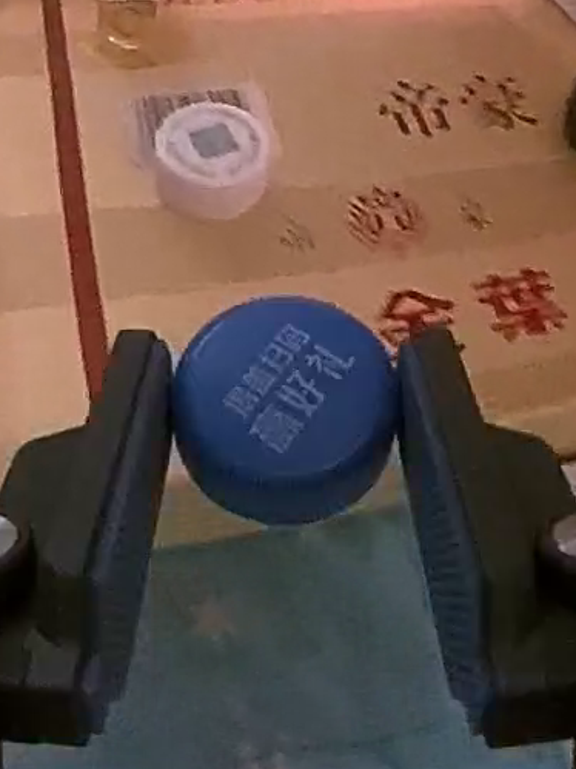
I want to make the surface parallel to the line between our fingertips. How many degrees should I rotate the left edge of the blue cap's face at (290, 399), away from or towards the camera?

Turn it 1° towards the camera.

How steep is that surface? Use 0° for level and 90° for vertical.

9°.

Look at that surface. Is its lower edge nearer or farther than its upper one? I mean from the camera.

Nearer.

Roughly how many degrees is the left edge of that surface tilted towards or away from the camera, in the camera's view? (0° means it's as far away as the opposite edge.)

0°.

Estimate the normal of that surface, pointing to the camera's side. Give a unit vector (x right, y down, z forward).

x=-0.01, y=-0.41, z=-0.91

